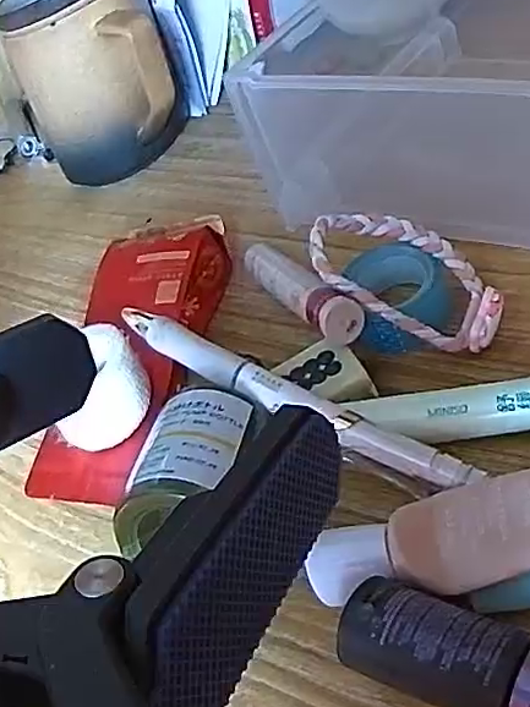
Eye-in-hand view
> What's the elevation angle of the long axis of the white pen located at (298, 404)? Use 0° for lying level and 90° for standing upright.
16 deg
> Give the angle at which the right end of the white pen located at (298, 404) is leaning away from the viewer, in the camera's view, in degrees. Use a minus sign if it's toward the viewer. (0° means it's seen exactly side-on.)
-24
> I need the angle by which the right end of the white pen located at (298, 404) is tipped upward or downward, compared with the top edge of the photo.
down by 26 deg
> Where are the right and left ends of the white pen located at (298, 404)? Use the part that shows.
(481, 485) and (123, 309)
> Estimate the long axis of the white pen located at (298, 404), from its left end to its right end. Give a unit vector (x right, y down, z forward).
[0.82, 0.38, -0.44]
